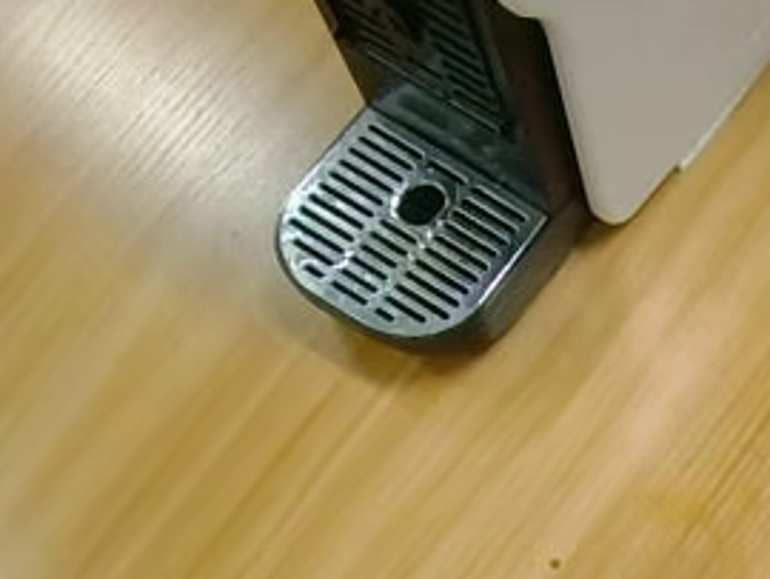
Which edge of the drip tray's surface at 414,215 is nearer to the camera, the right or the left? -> Right.
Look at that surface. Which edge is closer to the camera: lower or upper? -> Lower.
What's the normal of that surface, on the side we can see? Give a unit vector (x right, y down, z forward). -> [-0.30, -0.53, -0.79]
